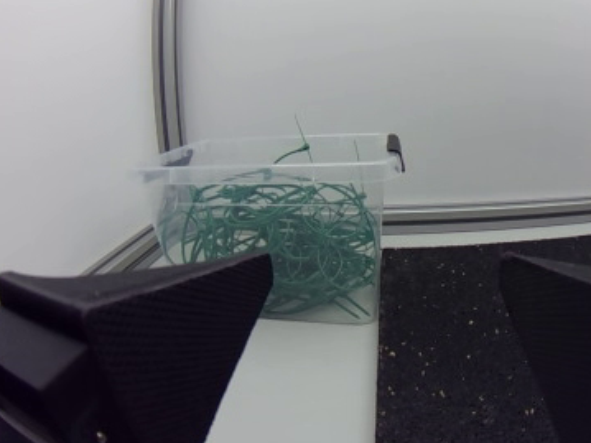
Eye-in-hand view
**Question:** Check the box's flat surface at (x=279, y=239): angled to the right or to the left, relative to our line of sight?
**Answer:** Left

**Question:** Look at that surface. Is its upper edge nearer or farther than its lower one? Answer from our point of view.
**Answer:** Nearer

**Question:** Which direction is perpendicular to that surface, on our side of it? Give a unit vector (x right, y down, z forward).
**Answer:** x=-0.25, y=0.47, z=-0.85

